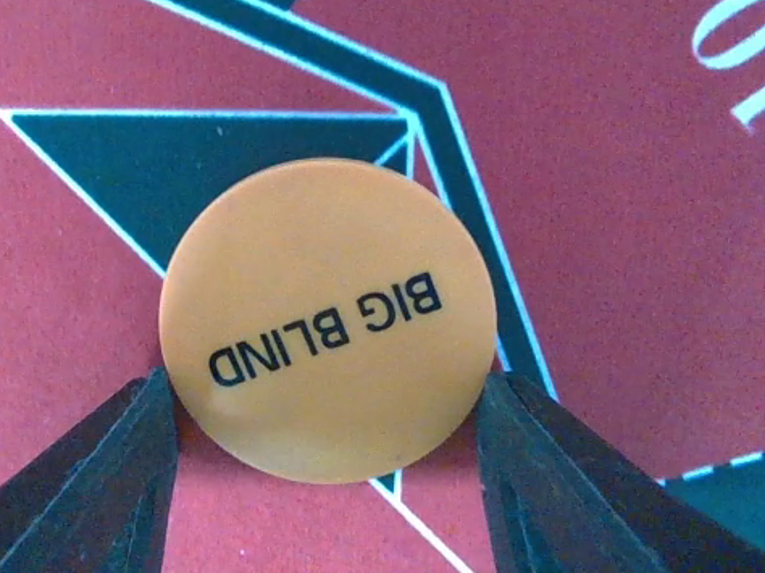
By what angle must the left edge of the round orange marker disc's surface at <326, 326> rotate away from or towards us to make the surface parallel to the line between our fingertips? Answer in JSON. {"turn": "none", "degrees": 0}
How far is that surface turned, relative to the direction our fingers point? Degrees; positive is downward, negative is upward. -18
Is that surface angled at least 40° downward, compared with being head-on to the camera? nope
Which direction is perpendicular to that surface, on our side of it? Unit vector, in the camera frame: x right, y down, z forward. [0.09, 0.29, -0.95]
